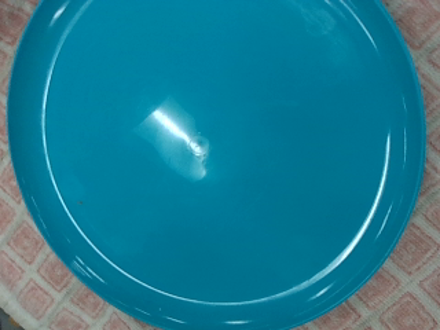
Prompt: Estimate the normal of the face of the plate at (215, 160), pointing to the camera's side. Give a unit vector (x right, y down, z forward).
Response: (-0.26, 0.19, -0.95)

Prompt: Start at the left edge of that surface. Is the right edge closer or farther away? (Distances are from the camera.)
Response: closer

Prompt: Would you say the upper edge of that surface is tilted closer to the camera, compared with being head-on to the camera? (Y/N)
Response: Y

